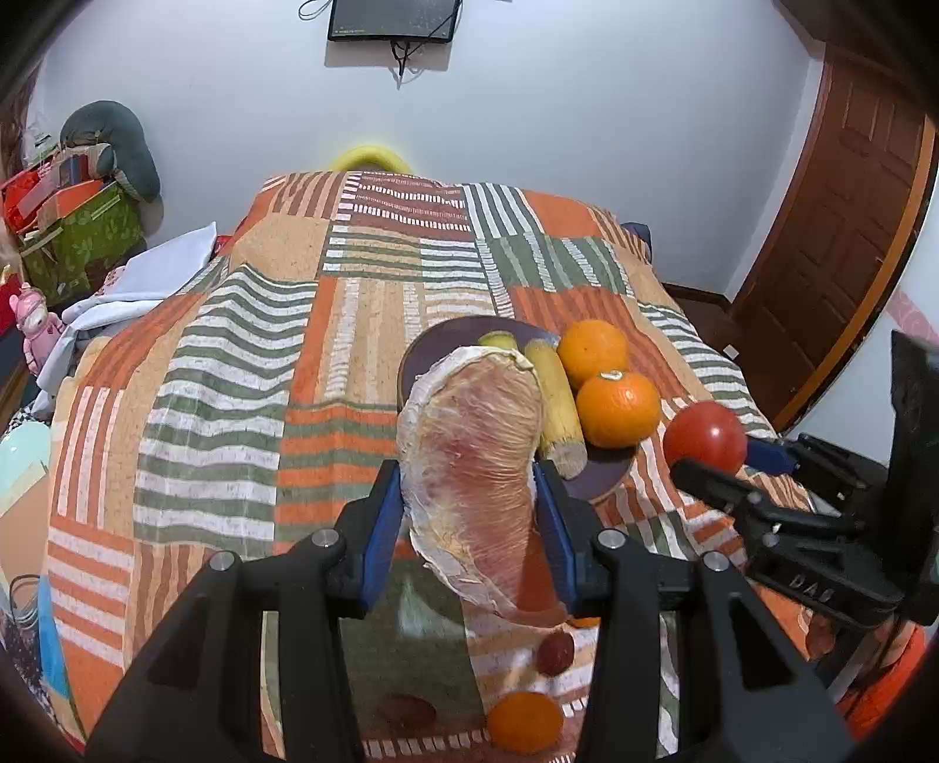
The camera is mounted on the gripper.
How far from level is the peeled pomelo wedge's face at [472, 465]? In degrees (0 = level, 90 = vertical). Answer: 51 degrees
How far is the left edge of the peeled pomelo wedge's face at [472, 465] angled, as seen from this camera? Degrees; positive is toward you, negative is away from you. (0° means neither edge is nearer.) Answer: -5
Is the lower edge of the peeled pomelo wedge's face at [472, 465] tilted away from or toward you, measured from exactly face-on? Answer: Away
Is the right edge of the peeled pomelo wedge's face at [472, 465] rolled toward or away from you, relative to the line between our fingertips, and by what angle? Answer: 6 degrees toward
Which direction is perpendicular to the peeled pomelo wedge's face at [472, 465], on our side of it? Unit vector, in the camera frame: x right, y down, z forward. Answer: (-0.09, 0.15, -0.99)
